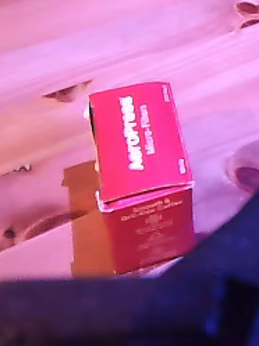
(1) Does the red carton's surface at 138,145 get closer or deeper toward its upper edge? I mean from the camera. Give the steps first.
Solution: Normal (right, down, forward): (-0.04, -0.59, -0.80)
Result: deeper
